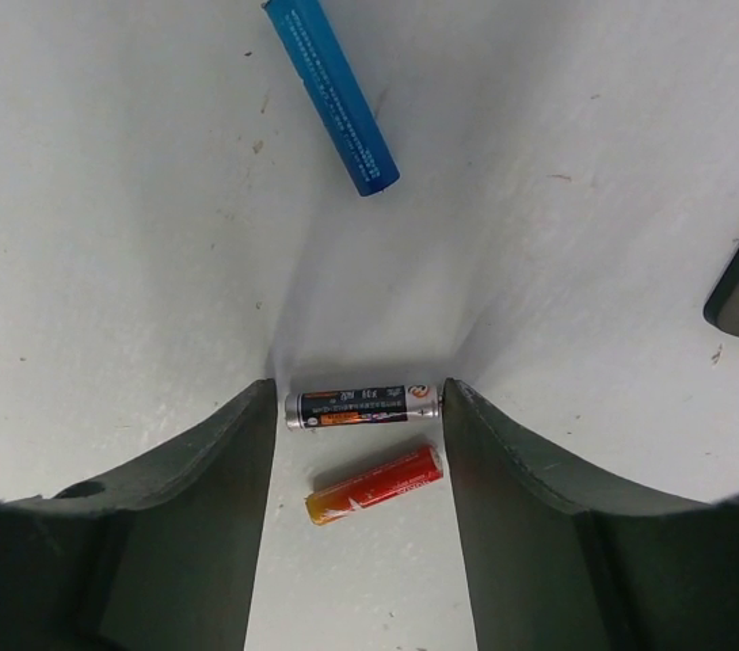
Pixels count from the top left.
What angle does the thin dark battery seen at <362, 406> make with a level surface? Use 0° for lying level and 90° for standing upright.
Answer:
3 degrees
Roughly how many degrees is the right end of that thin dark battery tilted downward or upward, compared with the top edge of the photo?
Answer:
Up by 4 degrees
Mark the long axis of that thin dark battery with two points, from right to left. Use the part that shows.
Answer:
<439, 401> and <285, 412>
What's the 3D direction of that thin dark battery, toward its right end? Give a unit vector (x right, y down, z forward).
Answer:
[1.00, -0.07, 0.02]
